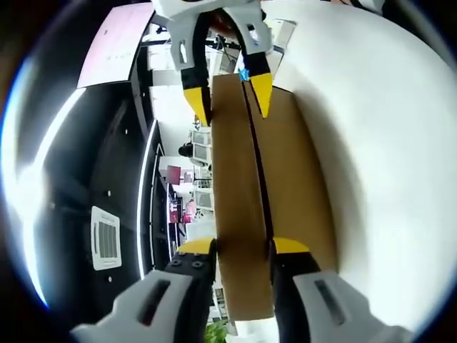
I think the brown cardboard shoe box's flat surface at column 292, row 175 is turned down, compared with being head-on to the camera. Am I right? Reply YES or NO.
NO

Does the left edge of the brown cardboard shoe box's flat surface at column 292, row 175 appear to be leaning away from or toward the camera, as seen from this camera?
Toward the camera.

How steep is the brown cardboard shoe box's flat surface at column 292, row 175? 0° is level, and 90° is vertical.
86 degrees.

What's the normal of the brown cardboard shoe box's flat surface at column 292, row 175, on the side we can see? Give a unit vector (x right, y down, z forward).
(0.27, -0.37, -0.89)

